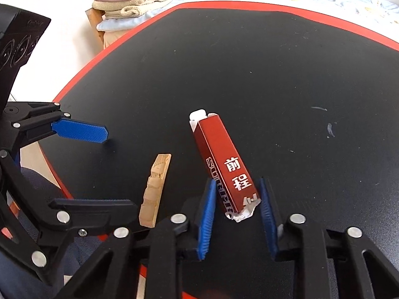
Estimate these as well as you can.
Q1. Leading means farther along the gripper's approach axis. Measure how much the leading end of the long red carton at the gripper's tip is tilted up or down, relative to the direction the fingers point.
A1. 40° up

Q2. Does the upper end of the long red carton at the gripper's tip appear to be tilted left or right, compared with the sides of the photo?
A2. left

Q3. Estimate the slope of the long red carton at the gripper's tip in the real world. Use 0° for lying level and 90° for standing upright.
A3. 2°

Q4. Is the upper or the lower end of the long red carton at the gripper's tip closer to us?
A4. lower

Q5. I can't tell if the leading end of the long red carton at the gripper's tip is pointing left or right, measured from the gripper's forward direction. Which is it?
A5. left

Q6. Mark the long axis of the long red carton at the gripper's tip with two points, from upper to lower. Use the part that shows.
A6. (201, 108) and (248, 217)

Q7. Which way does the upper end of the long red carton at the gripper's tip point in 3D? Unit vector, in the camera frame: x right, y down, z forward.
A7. (-0.28, -0.80, 0.54)

